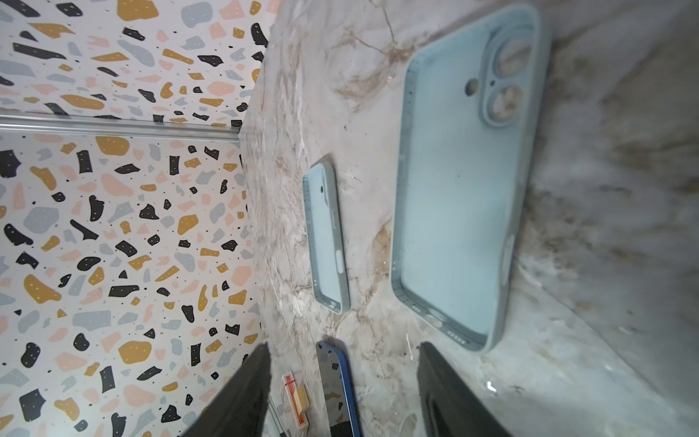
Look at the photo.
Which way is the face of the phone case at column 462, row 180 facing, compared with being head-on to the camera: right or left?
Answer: Left
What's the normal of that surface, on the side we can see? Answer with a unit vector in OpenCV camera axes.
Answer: x=-0.85, y=0.10, z=-0.53
